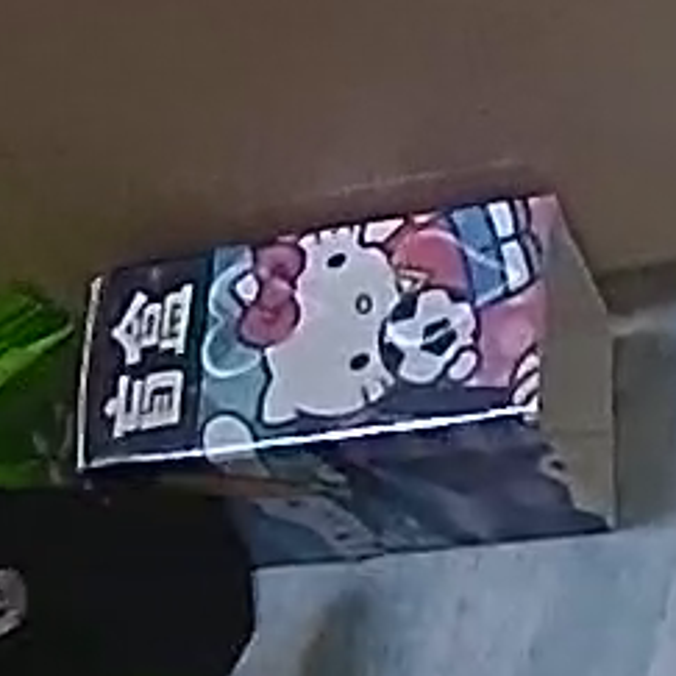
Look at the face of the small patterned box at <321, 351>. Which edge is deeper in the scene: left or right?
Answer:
Left
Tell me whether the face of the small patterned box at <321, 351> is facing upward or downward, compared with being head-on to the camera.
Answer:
Up
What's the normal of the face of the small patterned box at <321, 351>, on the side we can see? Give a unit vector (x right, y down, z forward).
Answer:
(-0.41, -0.44, -0.80)
